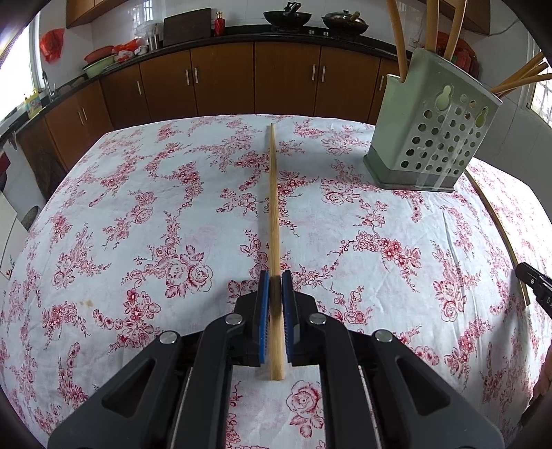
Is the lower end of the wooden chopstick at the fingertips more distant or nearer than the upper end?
nearer

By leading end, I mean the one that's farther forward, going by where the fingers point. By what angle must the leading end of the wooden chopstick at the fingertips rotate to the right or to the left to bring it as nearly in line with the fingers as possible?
turn it 1 degree right

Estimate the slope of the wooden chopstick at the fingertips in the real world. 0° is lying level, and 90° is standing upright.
1 degree

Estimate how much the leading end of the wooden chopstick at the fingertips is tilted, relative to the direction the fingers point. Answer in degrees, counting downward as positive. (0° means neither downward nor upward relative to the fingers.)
-36

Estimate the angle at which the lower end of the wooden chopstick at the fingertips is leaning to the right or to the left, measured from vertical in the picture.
1 degree right

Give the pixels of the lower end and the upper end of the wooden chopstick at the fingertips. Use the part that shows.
(x=277, y=380) and (x=272, y=123)

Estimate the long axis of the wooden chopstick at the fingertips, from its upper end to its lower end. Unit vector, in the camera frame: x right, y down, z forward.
(0.02, 0.78, -0.63)

